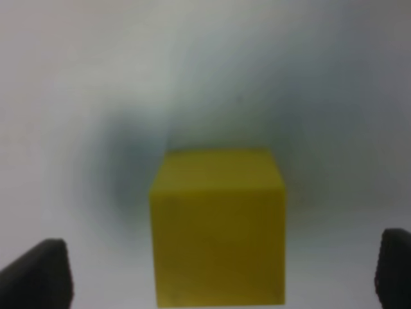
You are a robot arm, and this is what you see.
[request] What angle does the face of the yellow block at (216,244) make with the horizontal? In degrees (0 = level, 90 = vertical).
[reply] 3°
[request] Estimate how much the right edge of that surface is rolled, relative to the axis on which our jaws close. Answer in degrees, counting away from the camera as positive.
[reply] -1
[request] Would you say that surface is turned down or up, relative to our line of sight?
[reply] down
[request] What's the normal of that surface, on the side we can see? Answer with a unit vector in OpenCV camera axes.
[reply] (-0.01, 0.20, -0.98)
